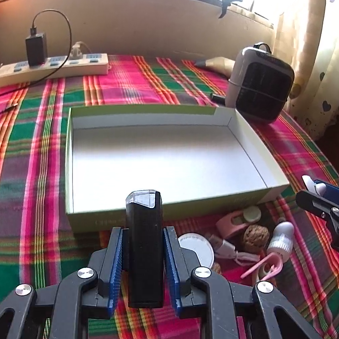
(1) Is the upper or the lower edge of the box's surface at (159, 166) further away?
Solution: Upper
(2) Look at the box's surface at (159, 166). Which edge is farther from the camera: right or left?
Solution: Right
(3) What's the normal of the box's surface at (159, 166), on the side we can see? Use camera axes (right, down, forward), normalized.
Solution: [0.23, -0.65, -0.73]
